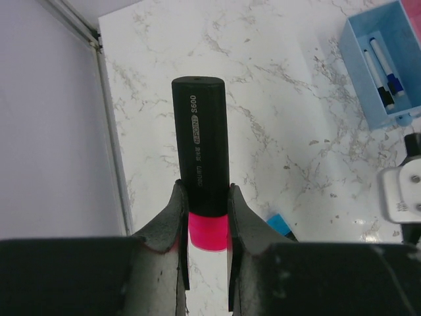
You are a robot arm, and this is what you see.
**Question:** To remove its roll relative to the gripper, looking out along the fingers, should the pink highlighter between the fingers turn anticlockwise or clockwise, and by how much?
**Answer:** Turn it clockwise by 2°

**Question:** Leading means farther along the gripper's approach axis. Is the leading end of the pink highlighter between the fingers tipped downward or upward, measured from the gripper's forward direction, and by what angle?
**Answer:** Up by 65°

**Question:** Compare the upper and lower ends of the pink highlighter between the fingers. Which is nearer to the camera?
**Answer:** Upper

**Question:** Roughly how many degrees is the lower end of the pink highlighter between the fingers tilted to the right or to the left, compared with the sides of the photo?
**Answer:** Right by 4°

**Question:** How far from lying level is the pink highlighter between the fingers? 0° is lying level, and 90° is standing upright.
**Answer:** 35°

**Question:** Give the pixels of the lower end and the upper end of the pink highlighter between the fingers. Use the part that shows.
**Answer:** [210, 251] and [197, 76]

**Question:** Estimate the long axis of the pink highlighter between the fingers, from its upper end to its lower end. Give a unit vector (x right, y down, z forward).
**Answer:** (0.05, 0.90, 0.43)

